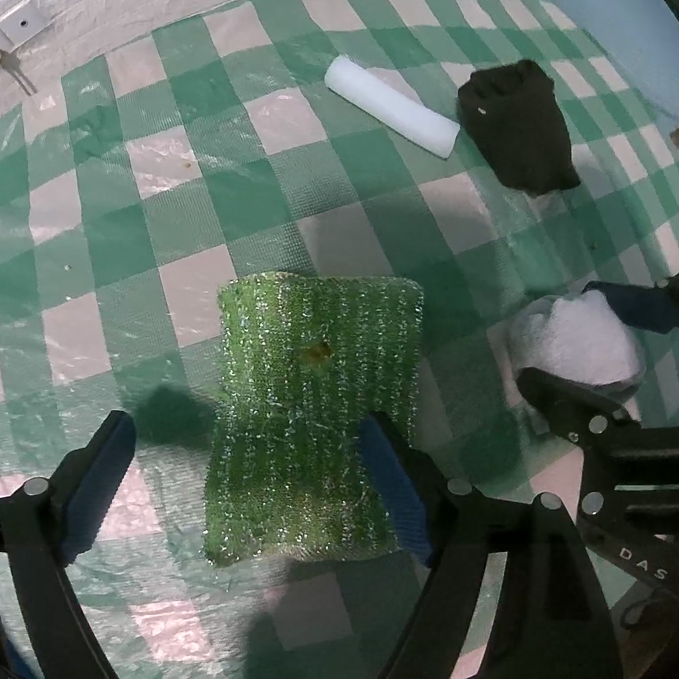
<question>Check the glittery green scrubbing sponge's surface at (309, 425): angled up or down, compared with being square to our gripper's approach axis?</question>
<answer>up</answer>
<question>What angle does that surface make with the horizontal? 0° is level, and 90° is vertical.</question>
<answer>4°</answer>
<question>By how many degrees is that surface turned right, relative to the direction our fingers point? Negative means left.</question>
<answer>-3</answer>
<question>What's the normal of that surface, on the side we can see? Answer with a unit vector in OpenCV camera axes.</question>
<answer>[0.22, -0.15, -0.96]</answer>
